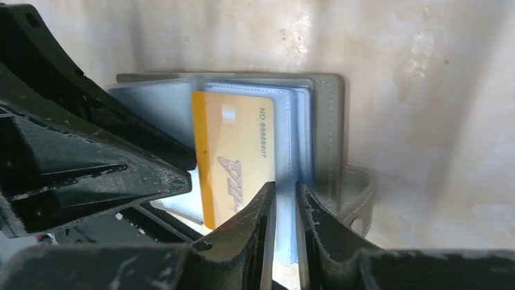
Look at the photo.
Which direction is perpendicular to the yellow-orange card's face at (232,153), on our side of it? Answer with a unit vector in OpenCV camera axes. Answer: [-0.57, 0.25, -0.78]
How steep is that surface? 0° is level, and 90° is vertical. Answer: 3°
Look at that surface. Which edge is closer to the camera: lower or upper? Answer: Upper
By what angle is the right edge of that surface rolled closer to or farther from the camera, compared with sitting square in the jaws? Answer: Closer by 29°
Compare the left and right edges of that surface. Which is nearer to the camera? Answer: Right
